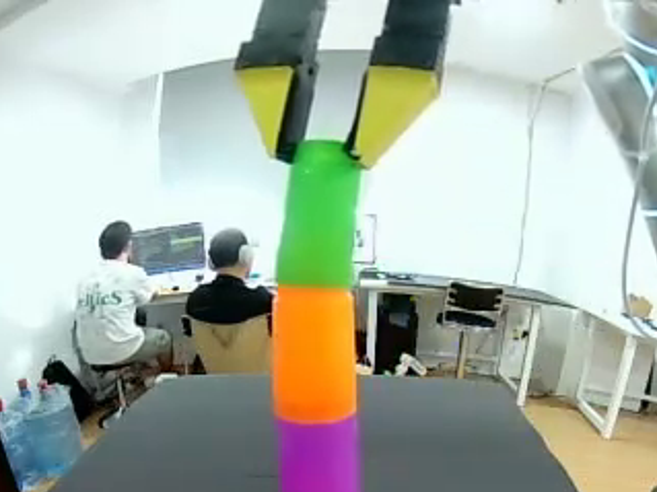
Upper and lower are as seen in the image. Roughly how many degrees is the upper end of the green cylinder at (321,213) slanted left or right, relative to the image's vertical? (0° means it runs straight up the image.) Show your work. Ends: upper (327,141); lower (316,286)
Result: Right by 5°
